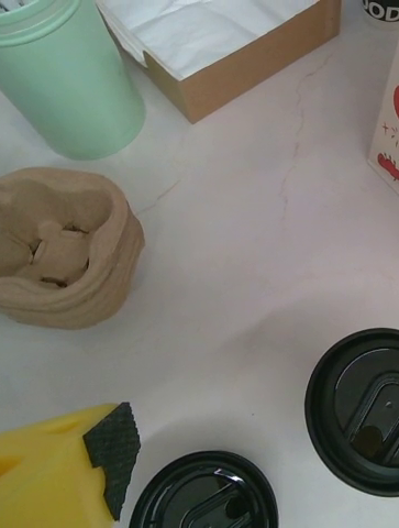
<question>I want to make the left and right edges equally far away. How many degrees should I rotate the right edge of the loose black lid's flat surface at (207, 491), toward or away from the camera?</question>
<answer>Turn it away from the camera by 2°.</answer>
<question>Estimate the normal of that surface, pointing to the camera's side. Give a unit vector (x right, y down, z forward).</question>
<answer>(-0.06, -0.17, -0.98)</answer>
